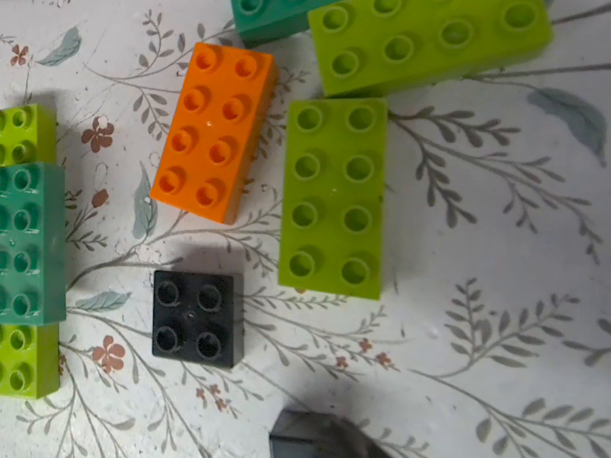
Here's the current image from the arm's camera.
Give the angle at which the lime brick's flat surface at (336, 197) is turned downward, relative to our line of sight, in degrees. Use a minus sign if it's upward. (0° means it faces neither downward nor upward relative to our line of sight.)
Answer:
-6
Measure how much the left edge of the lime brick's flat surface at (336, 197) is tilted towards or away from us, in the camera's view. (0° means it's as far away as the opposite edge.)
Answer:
0°
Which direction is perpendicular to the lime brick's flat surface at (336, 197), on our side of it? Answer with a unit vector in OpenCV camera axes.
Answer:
[-0.06, -0.05, -1.00]
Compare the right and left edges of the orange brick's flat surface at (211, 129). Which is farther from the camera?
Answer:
the left edge
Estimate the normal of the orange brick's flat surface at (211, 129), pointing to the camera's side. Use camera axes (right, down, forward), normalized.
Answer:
[-0.08, -0.04, -1.00]
